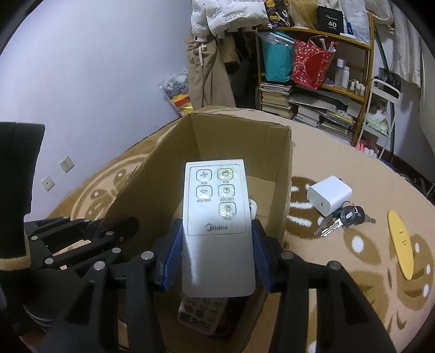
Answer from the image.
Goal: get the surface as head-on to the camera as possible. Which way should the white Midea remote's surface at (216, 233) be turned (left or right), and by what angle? turn it right by 5°
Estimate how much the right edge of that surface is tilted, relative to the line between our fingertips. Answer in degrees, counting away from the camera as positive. -6
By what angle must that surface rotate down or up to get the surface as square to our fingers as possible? turn it down by 44°
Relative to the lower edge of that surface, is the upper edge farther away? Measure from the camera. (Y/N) Y
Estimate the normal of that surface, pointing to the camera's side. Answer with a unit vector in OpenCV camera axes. [-0.09, -0.50, -0.86]
